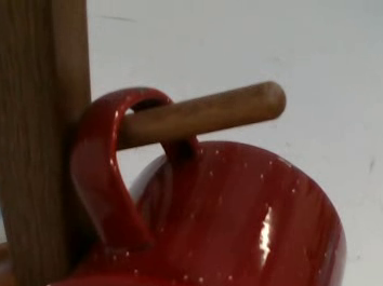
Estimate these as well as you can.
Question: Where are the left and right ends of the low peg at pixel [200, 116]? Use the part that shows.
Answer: [115, 136] and [285, 95]

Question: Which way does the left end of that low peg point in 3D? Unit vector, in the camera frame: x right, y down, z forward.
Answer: (-0.94, 0.21, 0.27)

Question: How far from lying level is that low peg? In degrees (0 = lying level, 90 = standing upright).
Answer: 25°

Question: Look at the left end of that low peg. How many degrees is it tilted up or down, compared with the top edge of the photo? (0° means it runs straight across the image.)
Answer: 13° down

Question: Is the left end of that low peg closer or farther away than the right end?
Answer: farther away

